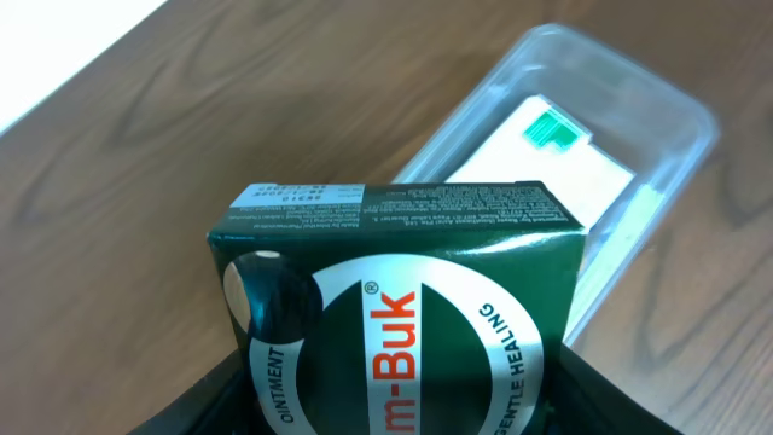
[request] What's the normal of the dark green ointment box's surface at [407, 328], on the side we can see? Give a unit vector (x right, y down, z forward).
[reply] [0.01, 0.33, -0.95]
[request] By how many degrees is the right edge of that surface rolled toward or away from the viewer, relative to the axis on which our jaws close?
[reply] 1 deg away.
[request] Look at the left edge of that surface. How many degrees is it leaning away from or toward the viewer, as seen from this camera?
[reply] 4 deg toward.
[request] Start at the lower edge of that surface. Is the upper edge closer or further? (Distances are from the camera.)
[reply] Closer.
